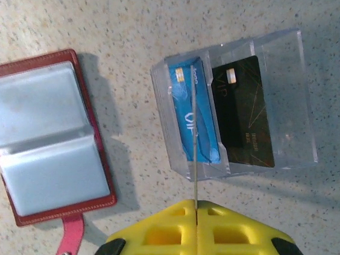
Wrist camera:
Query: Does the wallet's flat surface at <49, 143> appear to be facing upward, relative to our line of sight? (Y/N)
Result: N
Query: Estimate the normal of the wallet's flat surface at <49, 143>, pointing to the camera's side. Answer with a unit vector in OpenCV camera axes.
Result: x=-0.06, y=0.14, z=-0.99
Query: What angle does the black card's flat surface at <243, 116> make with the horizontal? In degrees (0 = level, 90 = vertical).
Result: 44°
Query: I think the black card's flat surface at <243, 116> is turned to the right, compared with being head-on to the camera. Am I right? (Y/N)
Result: N
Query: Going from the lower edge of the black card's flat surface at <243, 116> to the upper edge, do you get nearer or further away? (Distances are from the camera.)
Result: nearer
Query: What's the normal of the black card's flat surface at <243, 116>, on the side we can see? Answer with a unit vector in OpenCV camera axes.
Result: x=-0.73, y=0.23, z=-0.65
